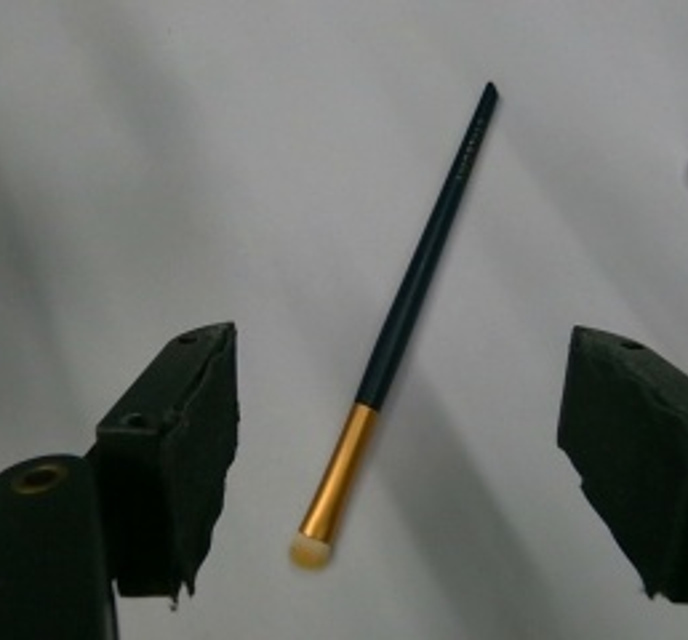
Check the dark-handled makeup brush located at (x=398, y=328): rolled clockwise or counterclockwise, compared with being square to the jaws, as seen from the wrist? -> Clockwise.
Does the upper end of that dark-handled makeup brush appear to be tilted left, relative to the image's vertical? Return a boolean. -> False
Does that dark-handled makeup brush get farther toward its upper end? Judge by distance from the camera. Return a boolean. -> True
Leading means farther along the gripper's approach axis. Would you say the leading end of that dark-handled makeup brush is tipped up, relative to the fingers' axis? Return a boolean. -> True
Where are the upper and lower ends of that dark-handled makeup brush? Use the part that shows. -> (x=494, y=84) and (x=303, y=568)
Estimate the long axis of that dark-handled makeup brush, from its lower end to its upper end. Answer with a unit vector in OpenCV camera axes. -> [0.38, -0.89, 0.27]
